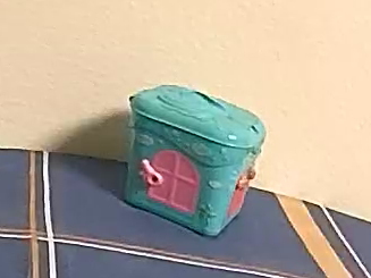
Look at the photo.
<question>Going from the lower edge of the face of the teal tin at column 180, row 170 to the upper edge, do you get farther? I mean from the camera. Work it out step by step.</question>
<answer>Normal (right, down, forward): x=-0.36, y=0.28, z=-0.89
Result: no</answer>
